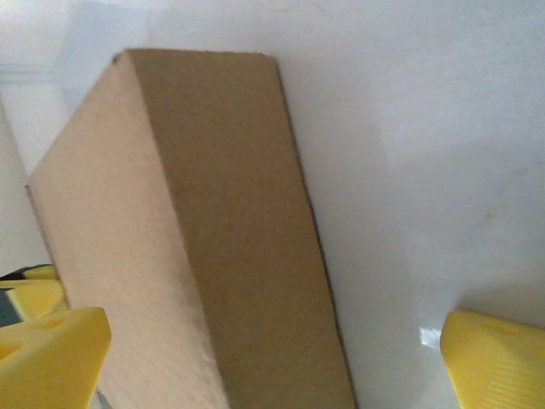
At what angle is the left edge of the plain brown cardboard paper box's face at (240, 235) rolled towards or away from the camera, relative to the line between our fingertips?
39° towards
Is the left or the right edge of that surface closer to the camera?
left
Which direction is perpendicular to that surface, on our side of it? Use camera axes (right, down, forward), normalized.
[0.62, -0.05, -0.78]
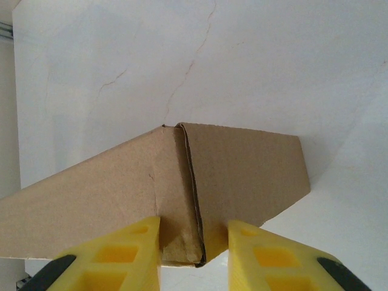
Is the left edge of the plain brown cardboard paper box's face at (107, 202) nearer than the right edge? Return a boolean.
false
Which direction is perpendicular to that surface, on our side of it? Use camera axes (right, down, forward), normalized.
[-0.62, -0.01, -0.79]
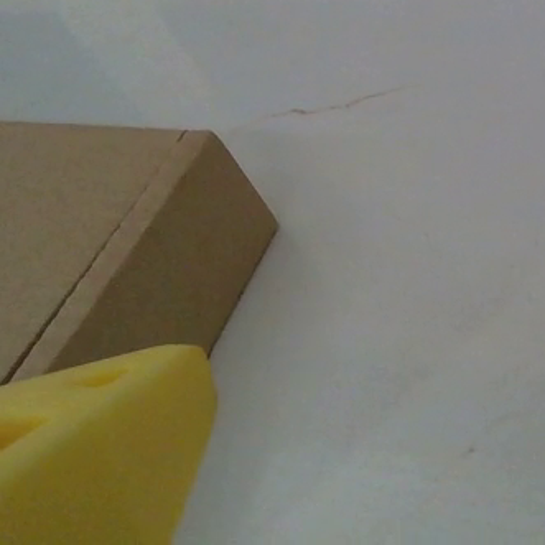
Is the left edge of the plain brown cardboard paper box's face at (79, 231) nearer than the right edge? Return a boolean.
false
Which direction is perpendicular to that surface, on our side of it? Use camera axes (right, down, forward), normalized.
[-0.41, -0.52, -0.75]
